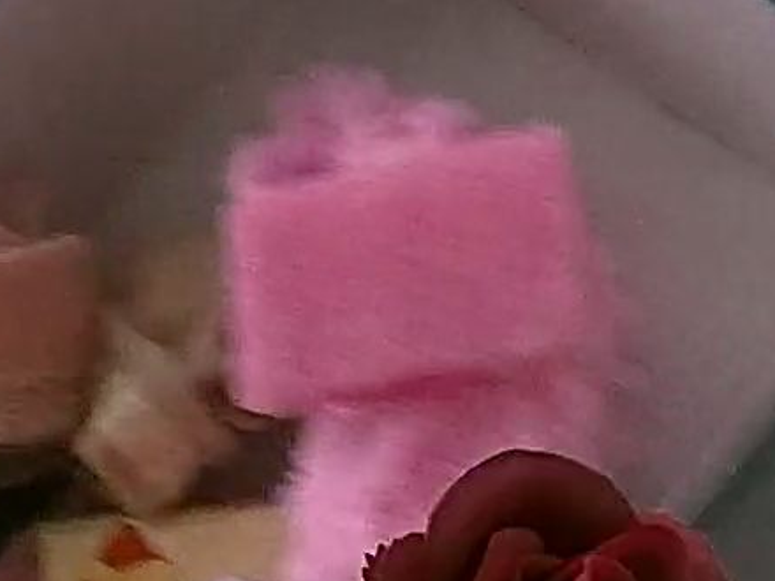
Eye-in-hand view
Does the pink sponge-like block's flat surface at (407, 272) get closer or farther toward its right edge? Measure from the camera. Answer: closer
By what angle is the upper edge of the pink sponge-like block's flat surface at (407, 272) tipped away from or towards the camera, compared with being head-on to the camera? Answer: 13° away
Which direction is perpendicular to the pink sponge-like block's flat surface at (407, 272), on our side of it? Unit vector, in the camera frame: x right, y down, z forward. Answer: x=-0.32, y=-0.20, z=-0.93
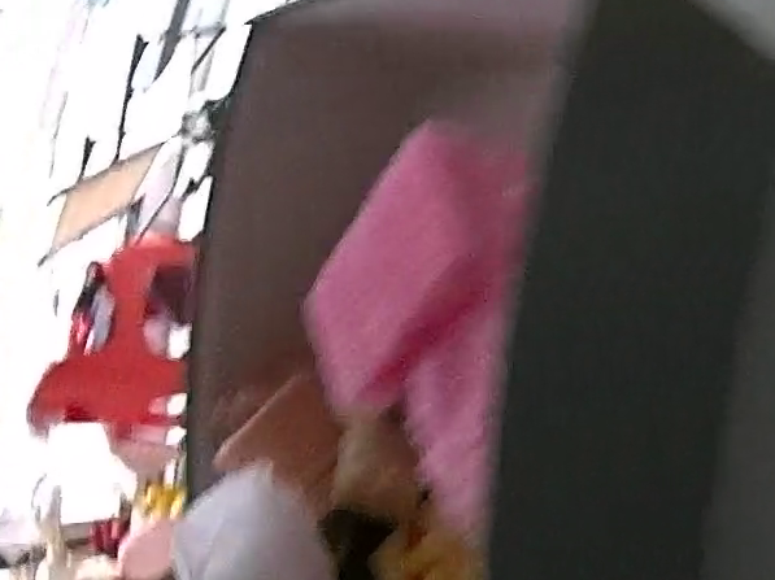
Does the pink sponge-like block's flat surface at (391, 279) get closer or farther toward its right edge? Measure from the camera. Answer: closer
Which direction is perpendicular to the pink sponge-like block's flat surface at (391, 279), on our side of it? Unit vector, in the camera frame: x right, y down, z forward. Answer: x=-0.80, y=-0.04, z=-0.59
